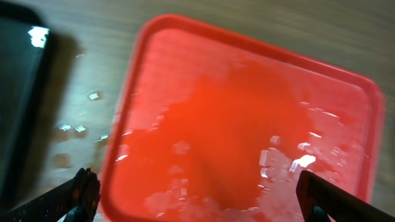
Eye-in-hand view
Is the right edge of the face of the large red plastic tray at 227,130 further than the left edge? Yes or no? yes
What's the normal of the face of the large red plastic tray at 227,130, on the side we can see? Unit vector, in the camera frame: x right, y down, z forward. [0.16, -0.05, -0.99]
